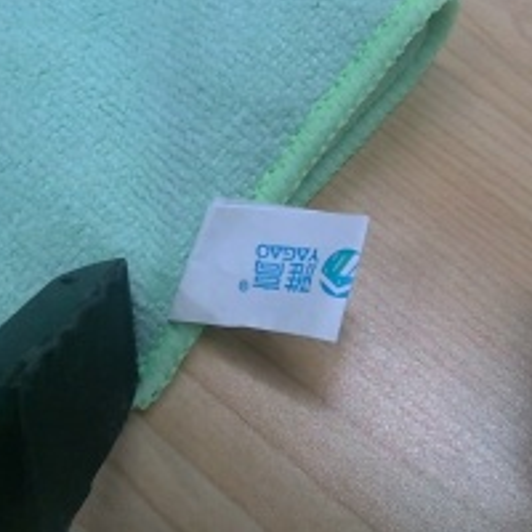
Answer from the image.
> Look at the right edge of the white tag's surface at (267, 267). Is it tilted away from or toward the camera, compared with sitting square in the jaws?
Toward the camera
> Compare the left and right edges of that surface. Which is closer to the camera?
The right edge
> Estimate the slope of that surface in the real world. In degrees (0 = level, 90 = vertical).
19 deg
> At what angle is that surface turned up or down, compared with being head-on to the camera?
Up by 12 deg
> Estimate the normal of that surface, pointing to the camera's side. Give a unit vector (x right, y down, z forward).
x=-0.33, y=-0.20, z=-0.92
